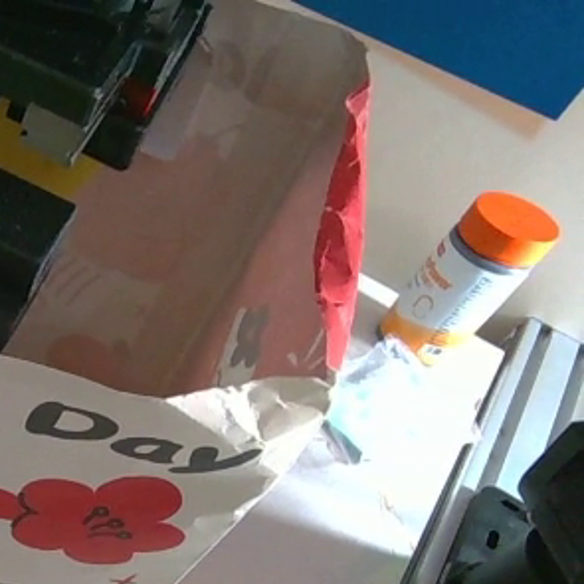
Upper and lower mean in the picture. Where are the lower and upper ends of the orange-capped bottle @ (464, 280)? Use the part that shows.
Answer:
(403, 348) and (531, 204)
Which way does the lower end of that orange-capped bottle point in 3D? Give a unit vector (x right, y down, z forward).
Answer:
x=-0.44, y=0.73, z=0.52
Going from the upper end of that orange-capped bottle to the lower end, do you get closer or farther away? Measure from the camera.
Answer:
Farther away.
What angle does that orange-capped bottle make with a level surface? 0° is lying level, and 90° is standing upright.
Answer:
89 degrees.
